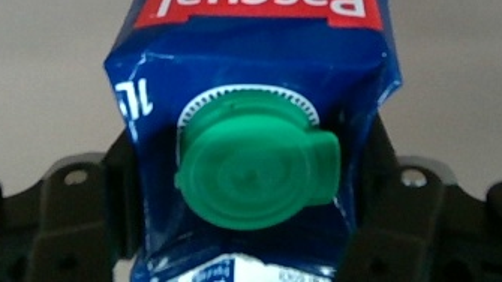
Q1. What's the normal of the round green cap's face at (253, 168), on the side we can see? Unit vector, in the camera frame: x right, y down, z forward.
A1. (-0.01, 0.58, -0.81)

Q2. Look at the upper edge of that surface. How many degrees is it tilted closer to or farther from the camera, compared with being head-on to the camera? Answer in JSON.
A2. {"direction": "closer", "degrees": 38}

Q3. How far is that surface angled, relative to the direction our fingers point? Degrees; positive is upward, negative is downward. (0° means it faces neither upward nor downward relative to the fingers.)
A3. -10

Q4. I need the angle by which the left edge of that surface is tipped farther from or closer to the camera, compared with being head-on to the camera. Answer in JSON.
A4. {"direction": "farther", "degrees": 1}

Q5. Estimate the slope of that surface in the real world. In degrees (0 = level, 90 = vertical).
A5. 3°

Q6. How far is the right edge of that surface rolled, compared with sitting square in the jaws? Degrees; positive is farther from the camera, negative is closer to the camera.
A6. 3

